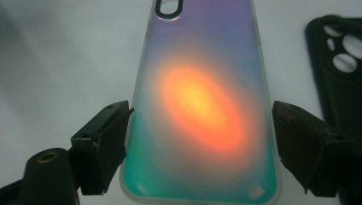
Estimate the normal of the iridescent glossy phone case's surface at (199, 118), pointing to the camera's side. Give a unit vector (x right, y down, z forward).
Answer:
x=-0.06, y=-0.35, z=-0.93
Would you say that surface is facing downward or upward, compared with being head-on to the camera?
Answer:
up
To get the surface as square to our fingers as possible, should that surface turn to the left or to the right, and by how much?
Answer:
turn it right by 5°
